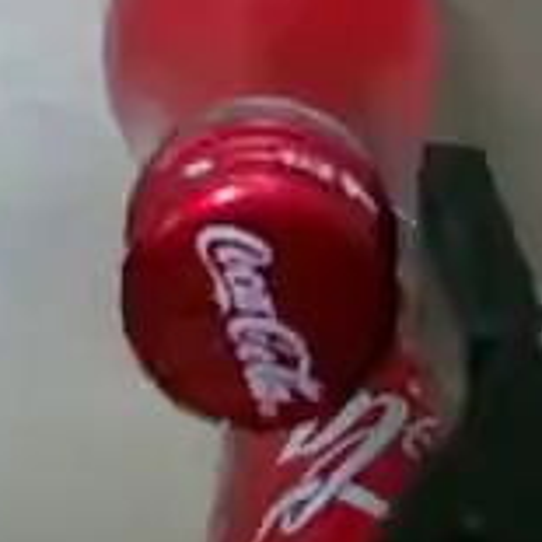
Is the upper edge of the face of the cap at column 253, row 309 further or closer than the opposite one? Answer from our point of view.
closer

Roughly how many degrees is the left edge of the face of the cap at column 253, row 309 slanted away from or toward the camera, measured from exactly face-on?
2° away

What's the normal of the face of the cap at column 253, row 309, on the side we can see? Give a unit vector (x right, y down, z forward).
x=-0.01, y=0.52, z=-0.85

